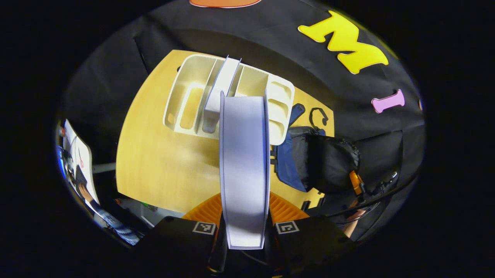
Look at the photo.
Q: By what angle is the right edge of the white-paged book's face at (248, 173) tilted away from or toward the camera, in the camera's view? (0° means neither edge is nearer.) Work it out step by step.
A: Normal (right, down, forward): (0.02, -0.06, -1.00)
Result: away from the camera by 1°
